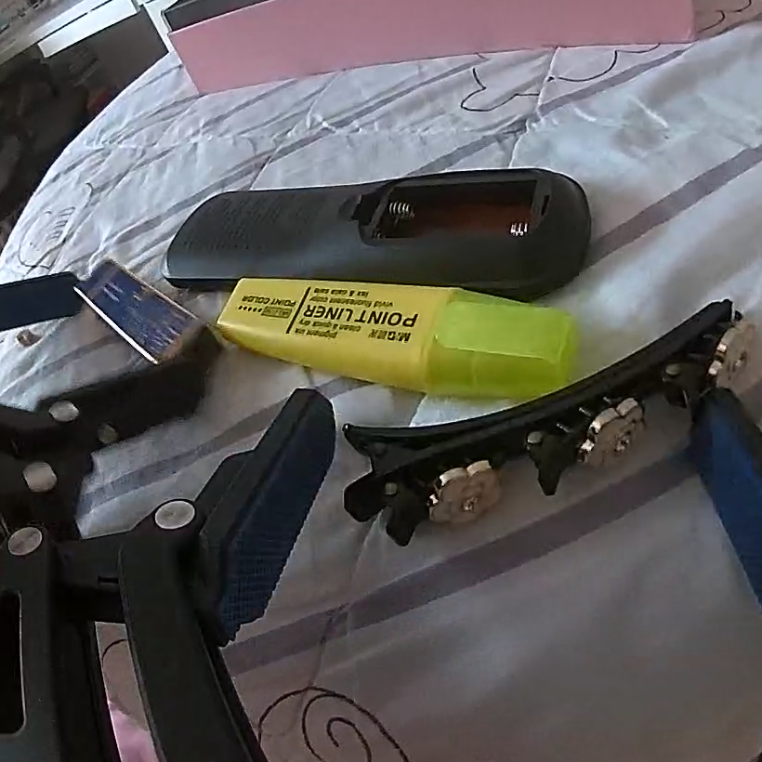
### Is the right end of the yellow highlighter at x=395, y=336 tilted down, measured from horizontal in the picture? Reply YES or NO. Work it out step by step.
Ends: right x=574, y=359; left x=218, y=307
Result: YES

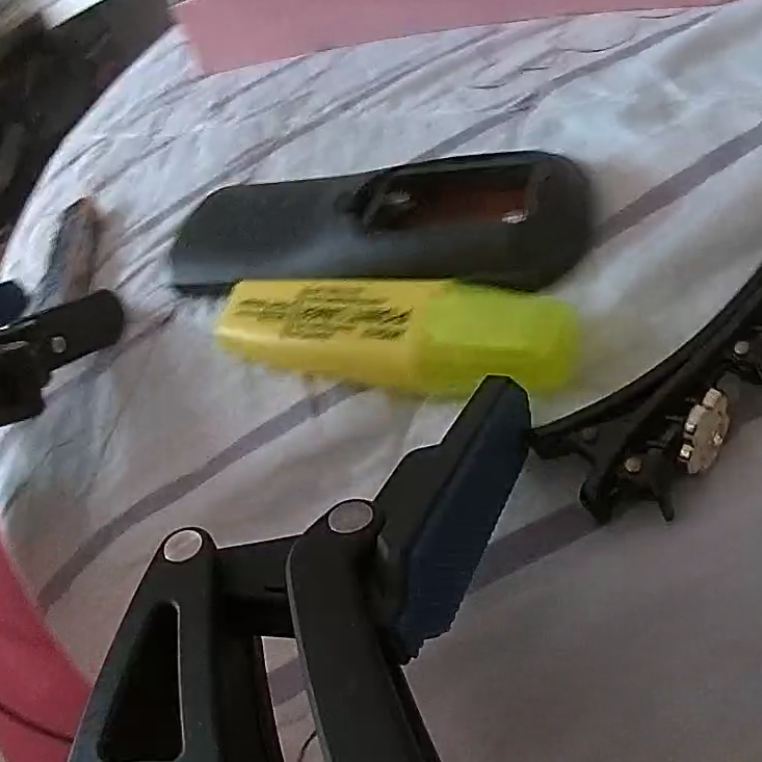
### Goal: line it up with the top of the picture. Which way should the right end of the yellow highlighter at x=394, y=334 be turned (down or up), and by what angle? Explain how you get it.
Ends: right x=576, y=338; left x=215, y=323
Result: turn it 2 degrees up

